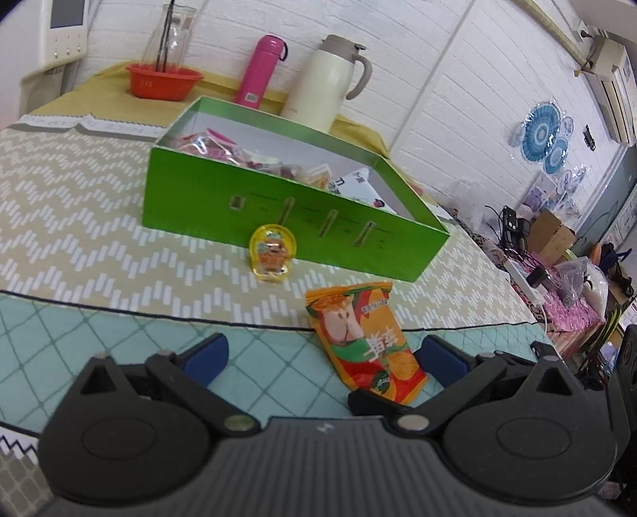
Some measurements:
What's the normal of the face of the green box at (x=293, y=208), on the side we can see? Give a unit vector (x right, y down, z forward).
x=0.18, y=0.66, z=-0.73

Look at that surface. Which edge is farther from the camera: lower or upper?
The lower edge

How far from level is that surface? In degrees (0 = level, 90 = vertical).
89 degrees

